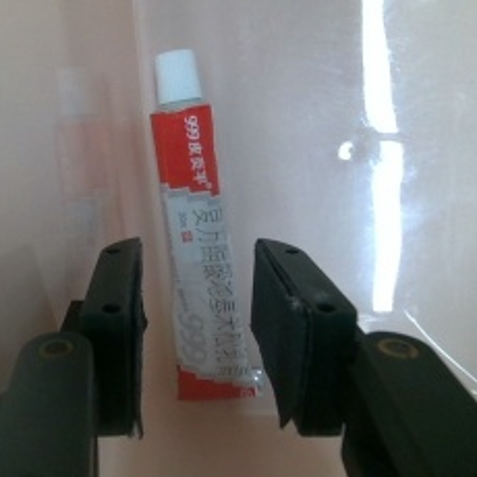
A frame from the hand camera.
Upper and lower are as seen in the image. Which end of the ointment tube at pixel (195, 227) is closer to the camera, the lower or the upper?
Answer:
the upper end
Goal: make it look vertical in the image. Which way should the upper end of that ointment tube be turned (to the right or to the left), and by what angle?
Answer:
turn it 6 degrees to the right
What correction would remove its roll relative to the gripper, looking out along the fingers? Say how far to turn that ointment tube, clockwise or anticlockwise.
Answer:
turn it 8 degrees clockwise
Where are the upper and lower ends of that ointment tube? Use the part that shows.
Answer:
(175, 49) and (214, 400)
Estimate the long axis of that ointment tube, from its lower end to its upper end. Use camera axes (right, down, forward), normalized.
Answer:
x=-0.08, y=-0.96, z=-0.25
